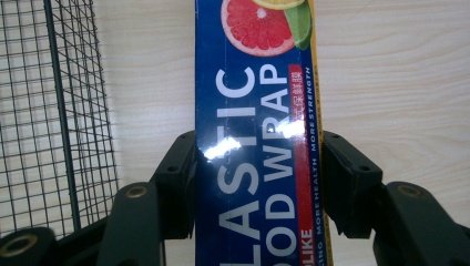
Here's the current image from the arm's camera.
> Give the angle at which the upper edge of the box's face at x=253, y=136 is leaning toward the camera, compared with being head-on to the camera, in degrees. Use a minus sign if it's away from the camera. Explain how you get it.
Normal (right, down, forward): [0.00, -0.12, -0.99]
Result: -6
